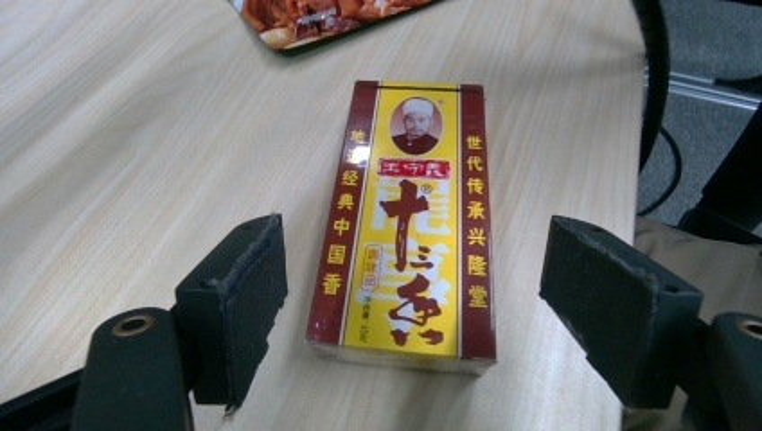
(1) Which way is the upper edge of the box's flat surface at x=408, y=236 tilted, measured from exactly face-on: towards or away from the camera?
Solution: Away from the camera
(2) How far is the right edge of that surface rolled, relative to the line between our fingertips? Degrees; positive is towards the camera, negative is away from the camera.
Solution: 1
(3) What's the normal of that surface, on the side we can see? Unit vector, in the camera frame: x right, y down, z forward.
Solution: [-0.03, -0.51, -0.86]
